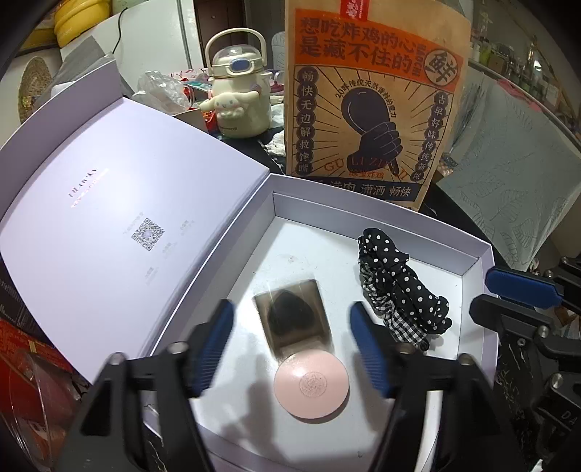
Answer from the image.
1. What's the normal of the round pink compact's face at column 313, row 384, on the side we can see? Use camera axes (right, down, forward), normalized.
(-0.01, -0.58, -0.82)
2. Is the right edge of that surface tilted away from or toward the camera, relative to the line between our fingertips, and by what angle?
toward the camera by 1 deg
